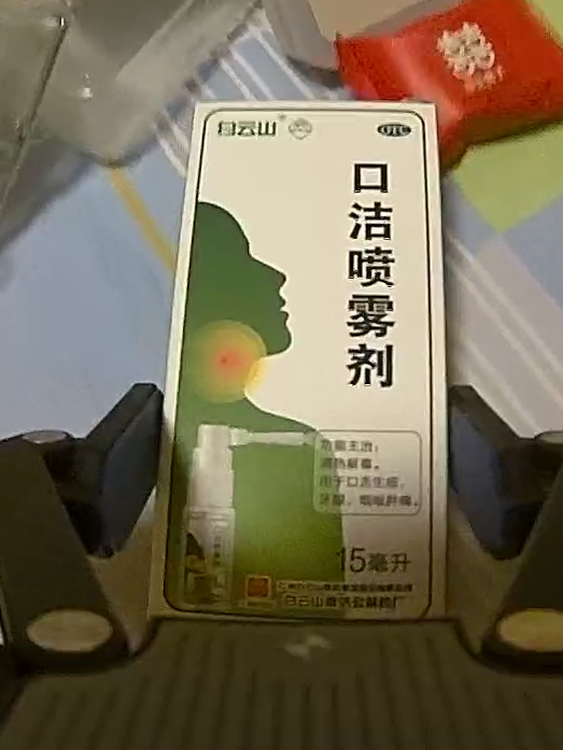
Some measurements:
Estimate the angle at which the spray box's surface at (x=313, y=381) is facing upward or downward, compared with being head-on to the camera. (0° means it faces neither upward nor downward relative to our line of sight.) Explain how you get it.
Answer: Normal (right, down, forward): x=-0.06, y=-0.22, z=-0.97
Result: 13 deg up
